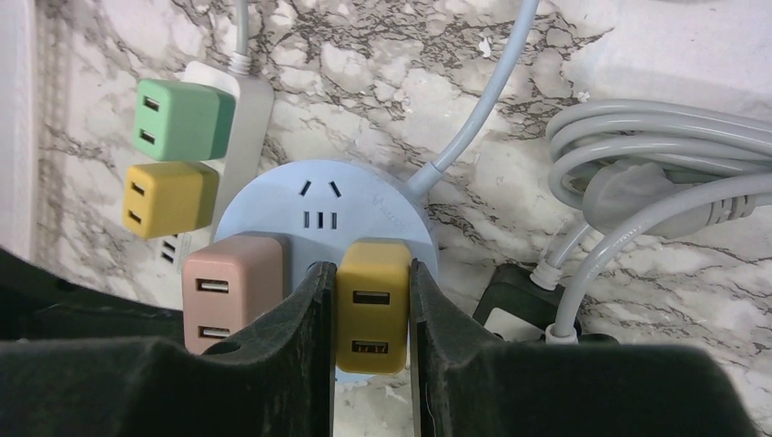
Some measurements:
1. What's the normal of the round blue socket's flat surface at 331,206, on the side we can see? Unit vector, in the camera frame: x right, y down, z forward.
x=-0.13, y=0.18, z=-0.98
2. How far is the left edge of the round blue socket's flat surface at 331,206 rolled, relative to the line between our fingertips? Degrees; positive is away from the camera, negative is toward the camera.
7
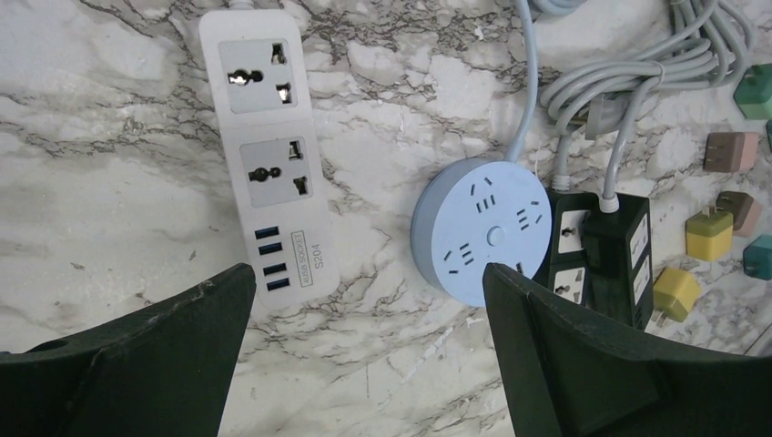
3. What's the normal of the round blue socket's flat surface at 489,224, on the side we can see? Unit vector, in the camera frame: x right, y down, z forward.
x=0.40, y=0.19, z=-0.90
